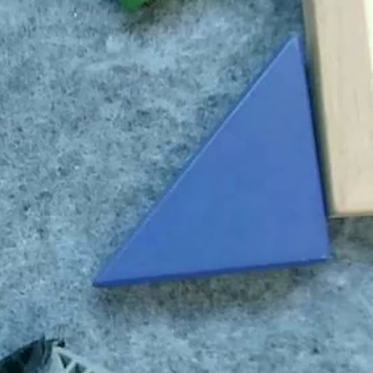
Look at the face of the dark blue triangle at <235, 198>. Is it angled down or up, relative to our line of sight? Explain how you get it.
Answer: Normal (right, down, forward): [0.03, -0.20, -0.98]
Result: up
